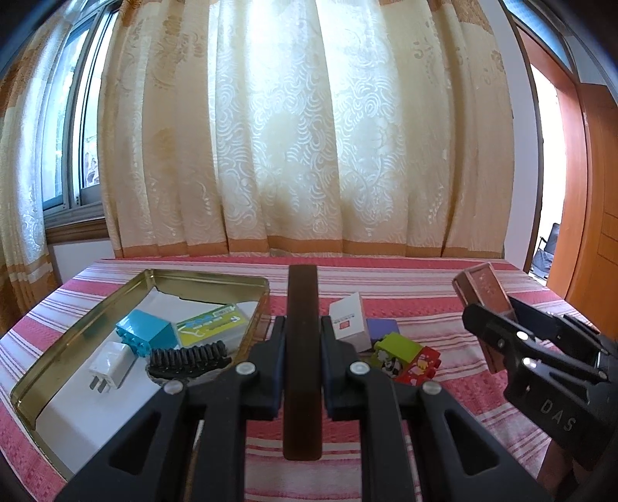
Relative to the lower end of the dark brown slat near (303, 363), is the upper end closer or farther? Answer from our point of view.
Farther
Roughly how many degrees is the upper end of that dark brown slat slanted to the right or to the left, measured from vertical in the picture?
Right by 1°
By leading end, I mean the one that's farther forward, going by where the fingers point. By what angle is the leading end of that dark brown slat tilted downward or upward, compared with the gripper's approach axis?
Up by 38°
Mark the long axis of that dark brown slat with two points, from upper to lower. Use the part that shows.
(304, 265) and (302, 460)
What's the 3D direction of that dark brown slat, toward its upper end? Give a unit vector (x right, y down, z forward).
[-0.01, -0.77, 0.64]
